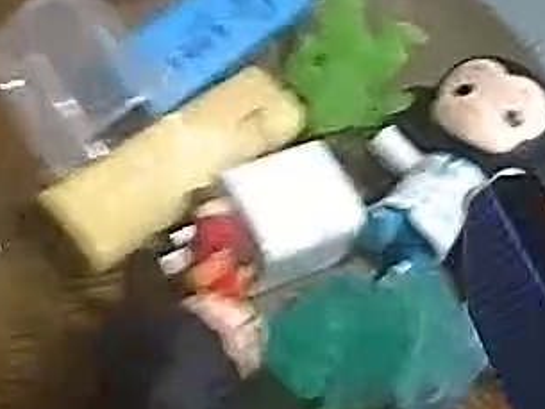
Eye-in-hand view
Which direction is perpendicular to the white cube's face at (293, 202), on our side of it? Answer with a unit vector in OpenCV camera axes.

(0.38, -0.46, -0.80)

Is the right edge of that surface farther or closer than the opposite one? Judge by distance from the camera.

Farther

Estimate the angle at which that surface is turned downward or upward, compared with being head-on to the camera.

30 degrees up

